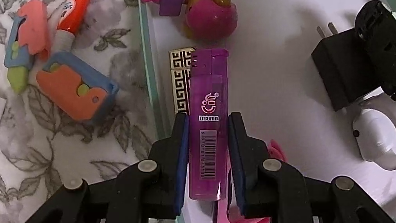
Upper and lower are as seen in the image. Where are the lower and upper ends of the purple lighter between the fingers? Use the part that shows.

(208, 200) and (208, 48)

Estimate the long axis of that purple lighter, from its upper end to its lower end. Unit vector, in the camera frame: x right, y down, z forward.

(0.00, 1.00, -0.04)

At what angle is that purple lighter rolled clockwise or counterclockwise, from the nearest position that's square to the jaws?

0°.

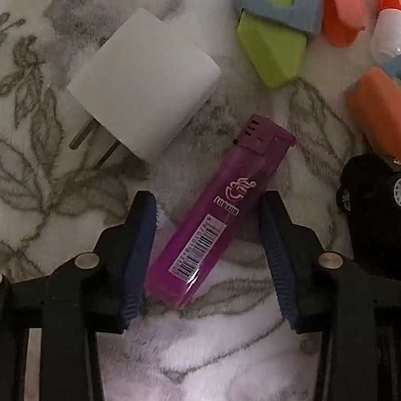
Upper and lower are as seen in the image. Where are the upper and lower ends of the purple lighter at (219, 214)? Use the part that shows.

(276, 122) and (157, 302)

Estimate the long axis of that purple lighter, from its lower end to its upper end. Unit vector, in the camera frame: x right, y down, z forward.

(0.55, -0.84, 0.01)

